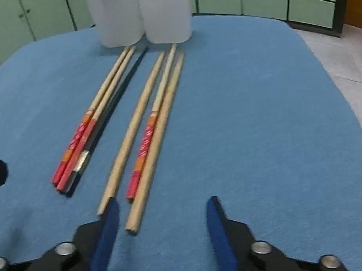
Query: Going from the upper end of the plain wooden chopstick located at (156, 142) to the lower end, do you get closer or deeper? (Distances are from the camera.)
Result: closer
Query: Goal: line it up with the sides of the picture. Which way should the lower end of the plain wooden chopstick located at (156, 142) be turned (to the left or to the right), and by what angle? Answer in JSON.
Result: {"turn": "right", "degrees": 16}
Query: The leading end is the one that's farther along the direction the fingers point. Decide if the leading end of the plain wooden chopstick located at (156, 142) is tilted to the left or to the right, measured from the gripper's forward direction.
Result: right
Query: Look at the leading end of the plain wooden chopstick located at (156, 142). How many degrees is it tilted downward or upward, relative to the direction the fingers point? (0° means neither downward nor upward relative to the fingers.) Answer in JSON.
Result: {"direction": "up", "degrees": 32}
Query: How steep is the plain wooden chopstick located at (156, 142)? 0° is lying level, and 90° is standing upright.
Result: 1 degree
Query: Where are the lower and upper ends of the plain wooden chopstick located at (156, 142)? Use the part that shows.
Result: (131, 233) and (182, 52)
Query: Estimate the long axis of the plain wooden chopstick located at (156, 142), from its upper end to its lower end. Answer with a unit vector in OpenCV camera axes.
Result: (-0.13, 0.70, -0.70)
